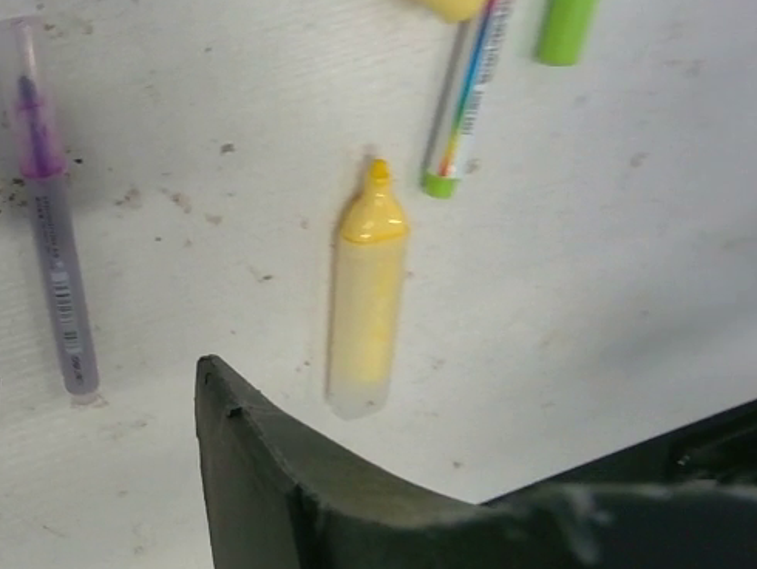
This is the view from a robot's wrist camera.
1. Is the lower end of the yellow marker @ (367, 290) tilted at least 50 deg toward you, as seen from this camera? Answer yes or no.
No
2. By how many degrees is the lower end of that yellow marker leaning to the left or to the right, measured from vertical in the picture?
6 deg to the left
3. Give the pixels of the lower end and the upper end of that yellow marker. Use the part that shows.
(354, 419) and (379, 159)
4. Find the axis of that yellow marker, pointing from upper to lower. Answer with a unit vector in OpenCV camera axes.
x=-0.09, y=0.86, z=0.49
